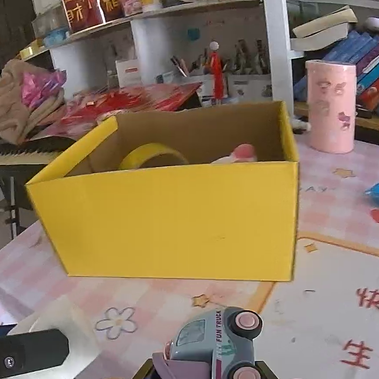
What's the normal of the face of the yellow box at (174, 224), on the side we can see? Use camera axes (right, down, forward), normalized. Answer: [-0.19, 0.48, -0.85]
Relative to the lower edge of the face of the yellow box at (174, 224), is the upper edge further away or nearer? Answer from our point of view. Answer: Nearer.
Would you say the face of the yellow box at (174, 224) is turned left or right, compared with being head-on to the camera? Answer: Left.
